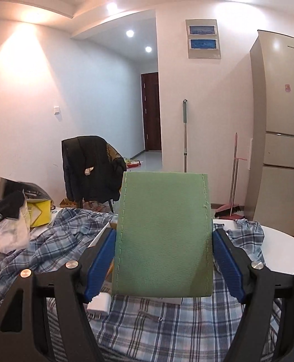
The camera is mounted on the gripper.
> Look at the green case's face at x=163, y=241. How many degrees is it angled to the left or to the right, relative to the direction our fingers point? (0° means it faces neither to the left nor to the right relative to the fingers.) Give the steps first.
Normal (right, down, forward): (-0.12, -0.47, -0.87)
Fingers: (0.09, -0.23, 0.97)
Result: 3° left
